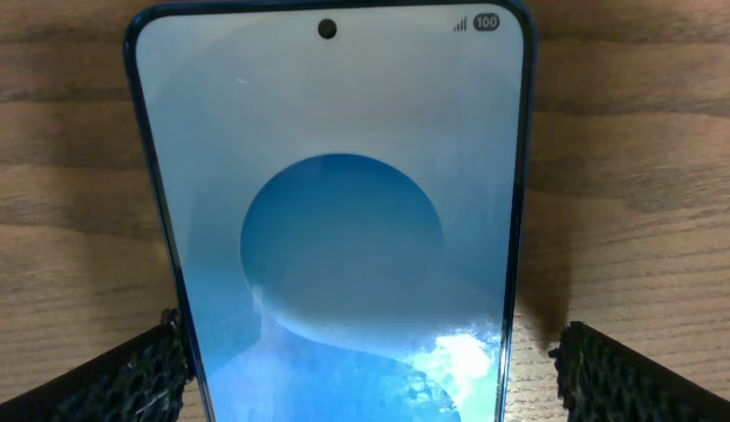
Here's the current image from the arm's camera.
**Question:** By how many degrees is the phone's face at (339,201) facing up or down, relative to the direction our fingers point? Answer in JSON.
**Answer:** {"direction": "up", "degrees": 8}

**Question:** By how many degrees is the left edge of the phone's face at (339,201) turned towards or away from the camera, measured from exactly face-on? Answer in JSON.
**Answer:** {"direction": "away", "degrees": 4}

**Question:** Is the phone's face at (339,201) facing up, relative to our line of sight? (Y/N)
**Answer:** N

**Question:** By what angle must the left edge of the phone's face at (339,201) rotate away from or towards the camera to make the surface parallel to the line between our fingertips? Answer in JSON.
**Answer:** {"turn": "away", "degrees": 2}

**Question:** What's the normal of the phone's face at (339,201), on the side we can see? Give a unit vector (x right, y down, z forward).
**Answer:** [-0.01, 0.32, -0.95]

